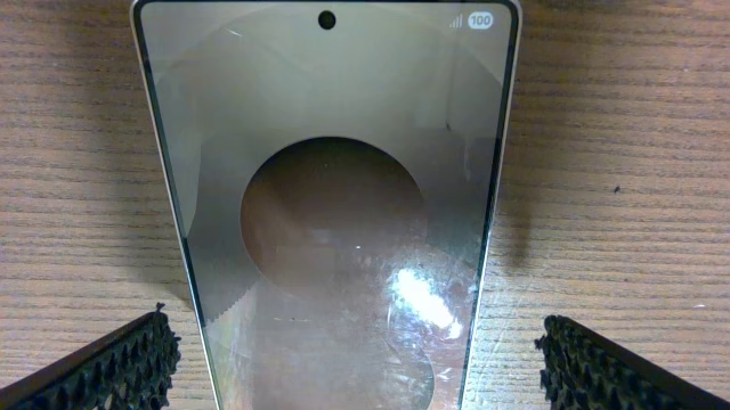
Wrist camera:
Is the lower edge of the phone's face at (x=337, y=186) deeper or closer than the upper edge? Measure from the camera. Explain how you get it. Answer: Normal (right, down, forward): (0.02, 0.40, -0.92)
Result: Deeper.
